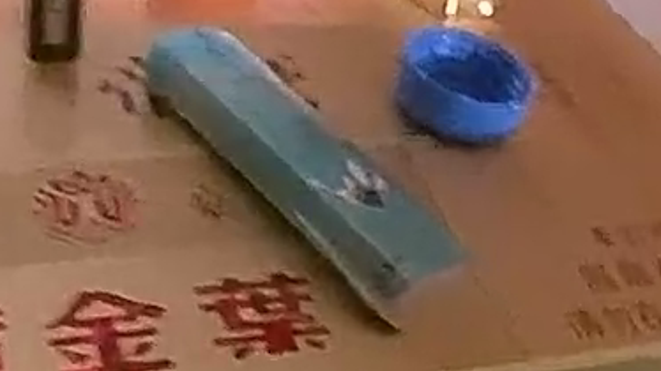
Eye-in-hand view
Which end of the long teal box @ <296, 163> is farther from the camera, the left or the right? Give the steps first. Ends: right <430, 294>; left <158, 37>
Axis, left to right (right, down, forward): [0.63, 0.60, -0.50]
Result: Left
